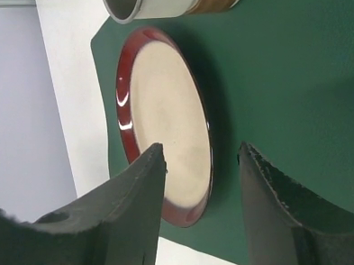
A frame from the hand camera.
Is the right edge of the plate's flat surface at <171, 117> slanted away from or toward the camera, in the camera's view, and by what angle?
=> Toward by 61 deg
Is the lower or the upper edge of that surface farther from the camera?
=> Lower
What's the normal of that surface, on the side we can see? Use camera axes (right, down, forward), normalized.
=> x=-0.85, y=0.21, z=-0.48
